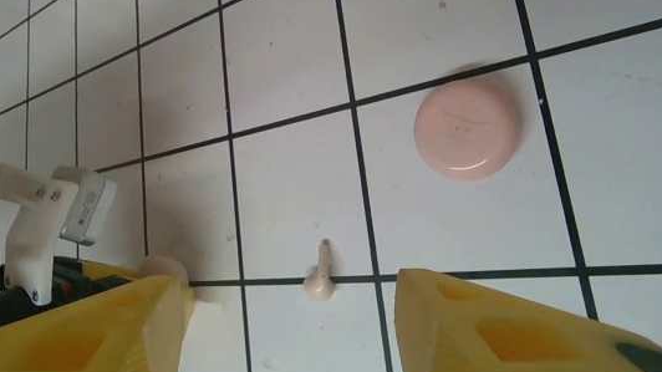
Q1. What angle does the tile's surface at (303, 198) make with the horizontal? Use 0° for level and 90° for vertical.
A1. 0°

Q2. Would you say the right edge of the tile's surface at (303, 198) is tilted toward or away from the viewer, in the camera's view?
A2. toward

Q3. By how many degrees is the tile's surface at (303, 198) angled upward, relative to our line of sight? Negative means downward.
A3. 0

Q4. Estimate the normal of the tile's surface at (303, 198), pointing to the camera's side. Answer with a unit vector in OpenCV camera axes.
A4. [-0.52, -0.01, -0.86]

